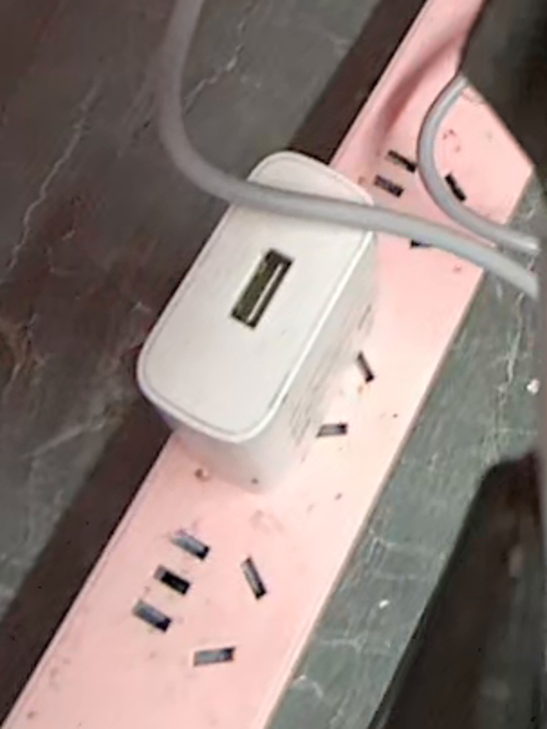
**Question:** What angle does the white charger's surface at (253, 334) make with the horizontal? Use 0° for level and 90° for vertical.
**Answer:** 1 degree

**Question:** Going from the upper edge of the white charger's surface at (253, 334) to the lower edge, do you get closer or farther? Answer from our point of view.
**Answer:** Closer

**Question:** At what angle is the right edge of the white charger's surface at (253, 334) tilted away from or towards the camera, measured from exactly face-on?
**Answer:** 6 degrees towards

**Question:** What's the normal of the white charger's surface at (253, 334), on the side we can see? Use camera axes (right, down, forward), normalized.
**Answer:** [-0.08, -0.22, -0.97]

